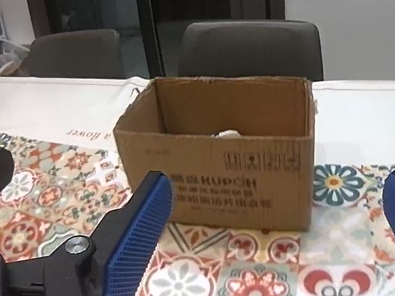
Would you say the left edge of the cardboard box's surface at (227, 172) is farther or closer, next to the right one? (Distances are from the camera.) Farther
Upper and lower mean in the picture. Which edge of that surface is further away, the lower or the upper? Lower
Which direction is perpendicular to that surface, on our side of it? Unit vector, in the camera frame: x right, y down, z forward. (-0.27, 0.60, -0.75)
